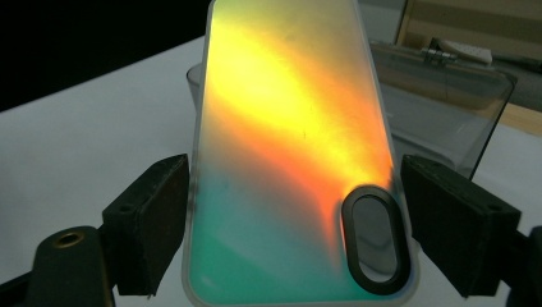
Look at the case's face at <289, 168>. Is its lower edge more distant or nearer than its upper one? Nearer
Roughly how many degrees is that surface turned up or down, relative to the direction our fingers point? 39 deg up
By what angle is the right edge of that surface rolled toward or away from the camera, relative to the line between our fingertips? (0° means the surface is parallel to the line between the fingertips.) 1 deg away
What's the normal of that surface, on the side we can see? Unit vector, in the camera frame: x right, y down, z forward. x=0.02, y=-0.36, z=-0.93
